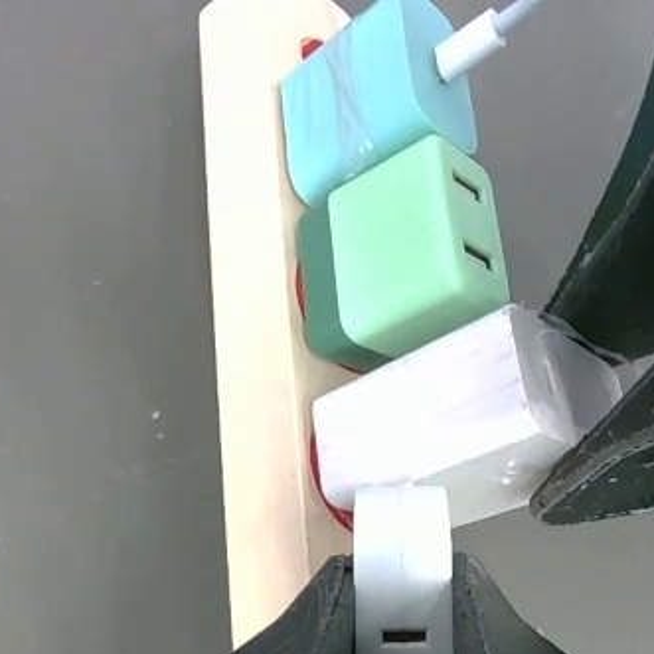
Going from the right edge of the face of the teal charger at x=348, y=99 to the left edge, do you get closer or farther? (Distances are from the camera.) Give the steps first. Normal (right, down, forward): [-0.65, -0.23, -0.73]
Result: Farther.
